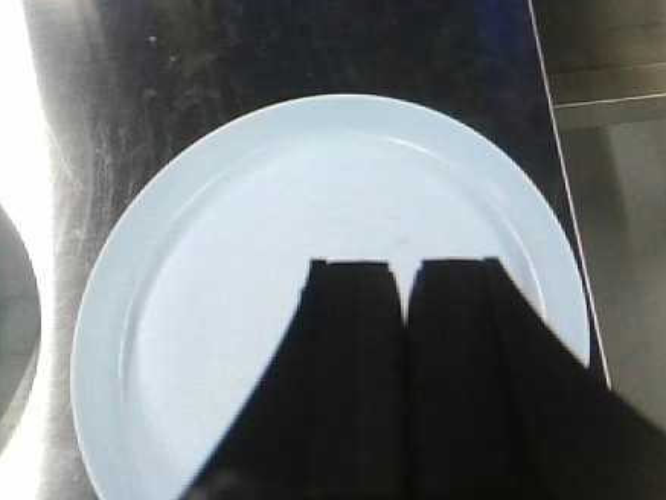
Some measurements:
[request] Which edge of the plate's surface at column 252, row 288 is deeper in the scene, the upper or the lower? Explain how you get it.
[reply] Normal (right, down, forward): [-0.14, -0.31, -0.94]
Result: upper
